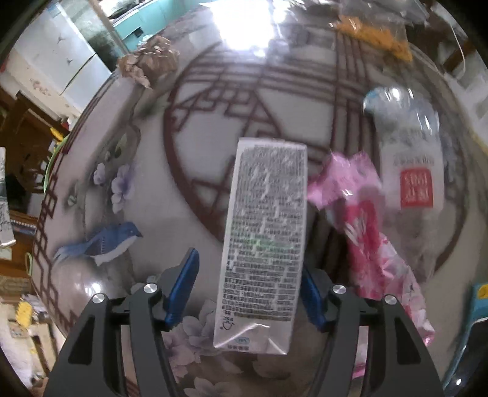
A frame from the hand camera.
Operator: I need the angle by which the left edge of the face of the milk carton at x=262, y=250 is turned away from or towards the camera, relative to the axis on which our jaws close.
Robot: 7° away
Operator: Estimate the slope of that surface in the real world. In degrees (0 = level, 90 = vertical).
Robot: 1°
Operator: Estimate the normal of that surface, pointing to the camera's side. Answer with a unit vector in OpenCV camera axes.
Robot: x=-0.12, y=-0.27, z=-0.96
